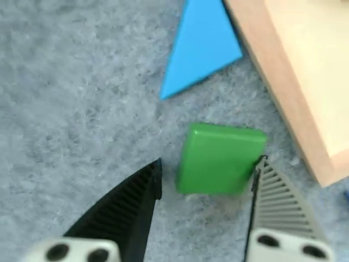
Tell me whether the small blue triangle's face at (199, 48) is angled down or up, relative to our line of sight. down
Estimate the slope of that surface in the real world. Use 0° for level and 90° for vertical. 4°
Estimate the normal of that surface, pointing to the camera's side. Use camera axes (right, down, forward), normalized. x=0.06, y=0.46, z=-0.88
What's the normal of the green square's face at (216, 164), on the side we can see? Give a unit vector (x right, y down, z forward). x=0.10, y=0.50, z=-0.86
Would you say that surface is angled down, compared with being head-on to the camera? yes
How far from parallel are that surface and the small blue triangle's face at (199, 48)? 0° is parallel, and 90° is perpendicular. 3°
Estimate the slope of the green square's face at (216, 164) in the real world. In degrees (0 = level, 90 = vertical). 1°
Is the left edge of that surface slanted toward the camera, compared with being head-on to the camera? yes
